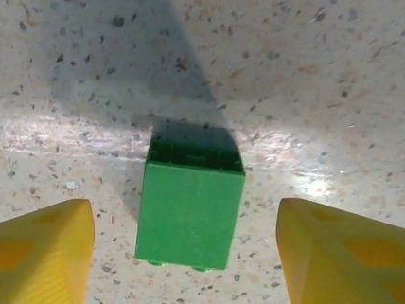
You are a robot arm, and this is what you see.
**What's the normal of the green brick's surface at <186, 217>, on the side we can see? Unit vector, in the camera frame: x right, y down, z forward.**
(0.04, 0.45, -0.89)

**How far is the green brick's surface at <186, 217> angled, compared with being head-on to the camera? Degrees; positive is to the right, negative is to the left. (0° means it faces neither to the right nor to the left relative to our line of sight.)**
0

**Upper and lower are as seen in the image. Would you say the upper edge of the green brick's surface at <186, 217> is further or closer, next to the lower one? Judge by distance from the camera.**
closer

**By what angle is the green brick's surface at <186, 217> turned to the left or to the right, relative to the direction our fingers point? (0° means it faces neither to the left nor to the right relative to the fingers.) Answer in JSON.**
{"direction": "left", "degrees": 1}

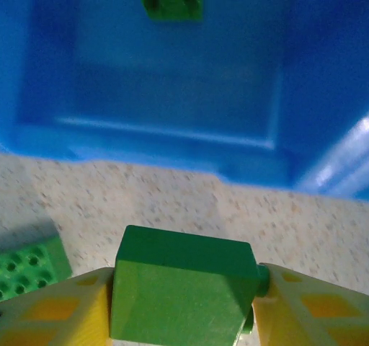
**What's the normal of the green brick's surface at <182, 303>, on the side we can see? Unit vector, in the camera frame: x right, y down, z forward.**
(0.01, 0.37, -0.93)

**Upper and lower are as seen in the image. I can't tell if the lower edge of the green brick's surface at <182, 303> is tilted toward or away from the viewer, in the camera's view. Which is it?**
away

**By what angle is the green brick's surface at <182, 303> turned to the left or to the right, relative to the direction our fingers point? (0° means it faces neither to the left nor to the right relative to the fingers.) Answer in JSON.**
{"direction": "none", "degrees": 0}

